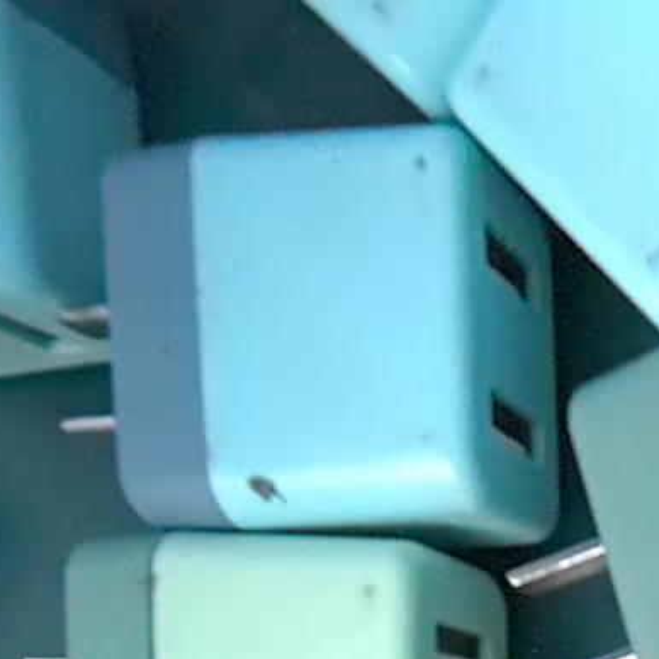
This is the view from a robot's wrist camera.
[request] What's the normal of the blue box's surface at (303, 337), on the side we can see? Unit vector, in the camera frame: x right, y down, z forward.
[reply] (-0.52, -0.35, -0.78)
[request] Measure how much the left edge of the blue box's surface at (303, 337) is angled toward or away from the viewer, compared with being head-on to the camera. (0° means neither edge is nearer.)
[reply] 35° away
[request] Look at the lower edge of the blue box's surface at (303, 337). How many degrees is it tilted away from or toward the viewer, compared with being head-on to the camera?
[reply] 24° toward
